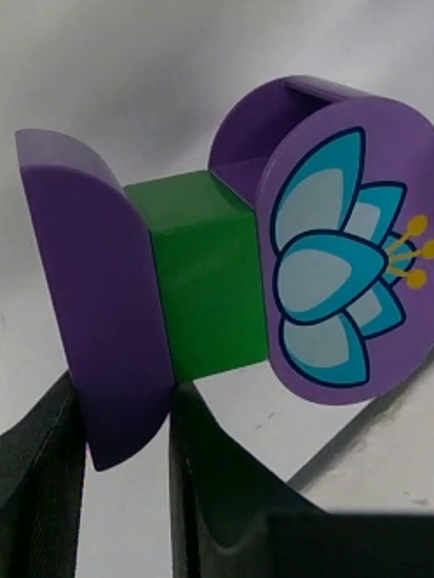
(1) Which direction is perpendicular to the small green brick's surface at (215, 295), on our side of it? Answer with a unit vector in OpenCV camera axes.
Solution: [0.23, 0.44, -0.87]
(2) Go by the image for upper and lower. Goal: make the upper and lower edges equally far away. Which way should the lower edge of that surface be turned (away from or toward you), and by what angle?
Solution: Turn it 27 deg toward me.
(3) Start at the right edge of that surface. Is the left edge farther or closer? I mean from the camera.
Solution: Closer.
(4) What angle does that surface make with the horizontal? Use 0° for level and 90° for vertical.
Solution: 19 deg.
